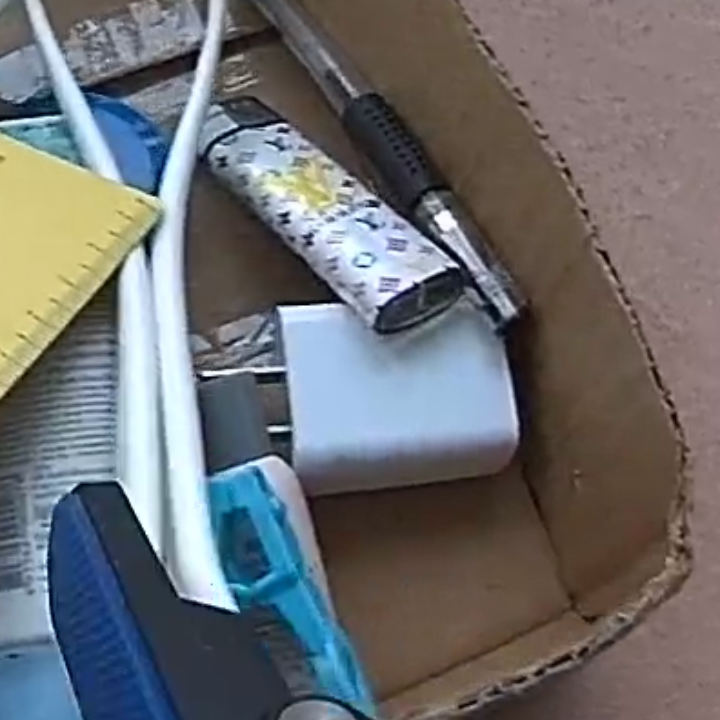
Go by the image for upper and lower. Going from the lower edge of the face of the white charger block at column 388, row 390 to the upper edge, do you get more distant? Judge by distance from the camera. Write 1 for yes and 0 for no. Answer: 1
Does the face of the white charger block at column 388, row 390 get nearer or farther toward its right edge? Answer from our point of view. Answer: Farther
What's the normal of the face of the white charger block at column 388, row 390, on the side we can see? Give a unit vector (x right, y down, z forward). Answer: (0.16, -0.35, -0.92)
